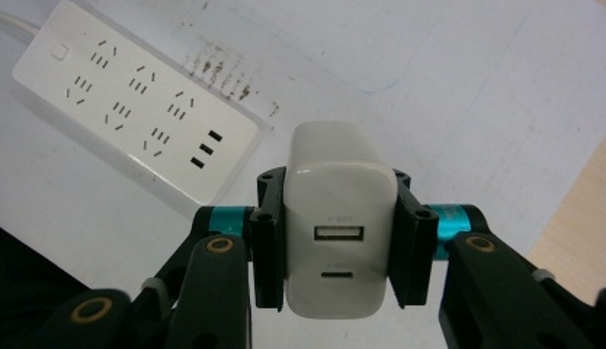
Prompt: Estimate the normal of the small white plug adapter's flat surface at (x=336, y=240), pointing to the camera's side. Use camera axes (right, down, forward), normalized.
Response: (0.03, 0.31, -0.95)

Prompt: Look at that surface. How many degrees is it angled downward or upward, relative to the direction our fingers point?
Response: 0°

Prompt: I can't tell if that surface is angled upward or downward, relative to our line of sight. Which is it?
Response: downward

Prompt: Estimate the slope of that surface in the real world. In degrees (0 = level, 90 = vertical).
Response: 20°

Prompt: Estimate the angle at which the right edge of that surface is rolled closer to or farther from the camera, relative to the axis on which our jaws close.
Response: 1° farther from the camera

